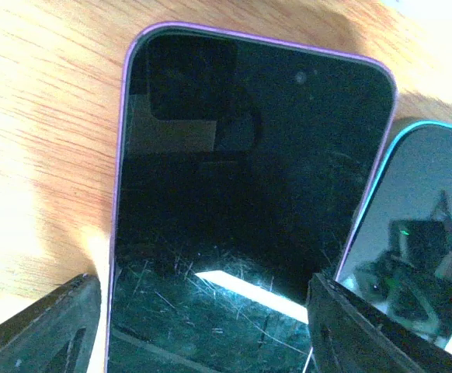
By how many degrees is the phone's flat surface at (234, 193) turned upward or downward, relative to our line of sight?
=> 22° down
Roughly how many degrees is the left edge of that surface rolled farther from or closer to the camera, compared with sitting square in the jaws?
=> 8° closer
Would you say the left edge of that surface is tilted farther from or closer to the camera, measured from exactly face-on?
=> closer
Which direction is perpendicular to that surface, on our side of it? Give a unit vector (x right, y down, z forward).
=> x=0.20, y=0.34, z=-0.92
